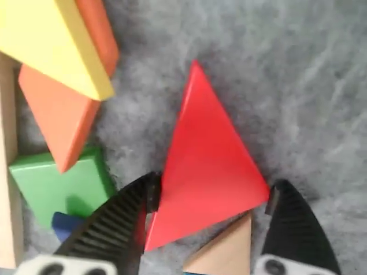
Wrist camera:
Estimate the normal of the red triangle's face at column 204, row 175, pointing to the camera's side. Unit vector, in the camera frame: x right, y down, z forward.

x=-0.01, y=0.50, z=-0.86

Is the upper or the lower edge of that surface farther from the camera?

lower

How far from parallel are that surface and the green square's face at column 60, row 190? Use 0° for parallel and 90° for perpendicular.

2 deg

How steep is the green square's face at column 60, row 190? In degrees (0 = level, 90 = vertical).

3 deg

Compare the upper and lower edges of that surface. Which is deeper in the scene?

lower

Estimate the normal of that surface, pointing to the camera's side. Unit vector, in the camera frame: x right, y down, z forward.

x=0.00, y=0.48, z=-0.88

